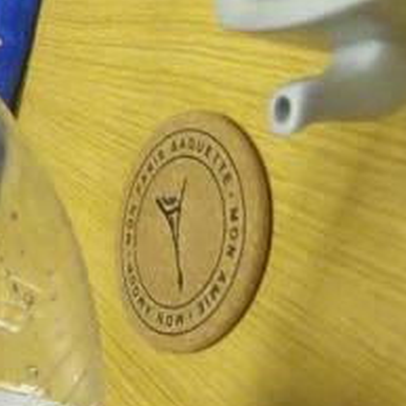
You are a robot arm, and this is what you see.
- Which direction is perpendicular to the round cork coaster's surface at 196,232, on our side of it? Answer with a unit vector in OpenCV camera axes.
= (-0.81, -0.12, -0.58)
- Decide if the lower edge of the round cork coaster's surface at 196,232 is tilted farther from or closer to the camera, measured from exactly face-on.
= closer
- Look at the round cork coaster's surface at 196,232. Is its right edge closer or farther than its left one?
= closer
